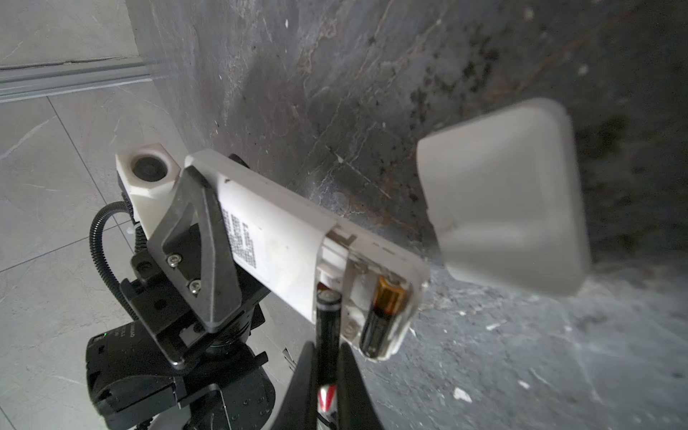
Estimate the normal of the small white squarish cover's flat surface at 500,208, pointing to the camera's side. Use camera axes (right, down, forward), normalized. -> (-0.65, 0.40, -0.64)
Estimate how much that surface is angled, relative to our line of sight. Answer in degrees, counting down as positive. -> 23
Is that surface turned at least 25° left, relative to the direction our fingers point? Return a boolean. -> true
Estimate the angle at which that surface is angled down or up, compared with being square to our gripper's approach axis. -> 7° down
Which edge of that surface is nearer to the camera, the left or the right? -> the right edge
